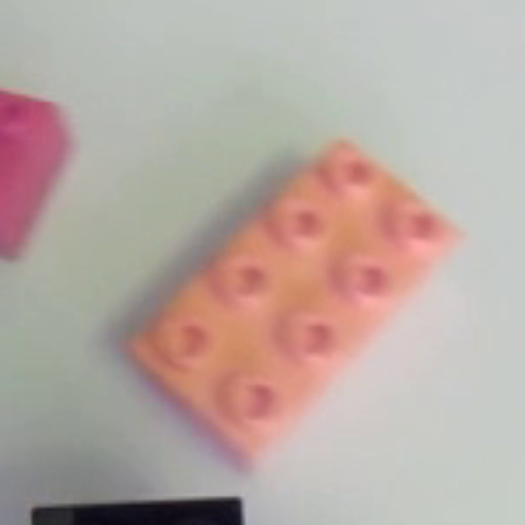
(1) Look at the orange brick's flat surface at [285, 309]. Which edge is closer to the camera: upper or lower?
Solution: Lower.
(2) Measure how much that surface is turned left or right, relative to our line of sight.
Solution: 5 degrees right.
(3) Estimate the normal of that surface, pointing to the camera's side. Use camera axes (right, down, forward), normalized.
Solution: (0.05, -0.40, -0.92)
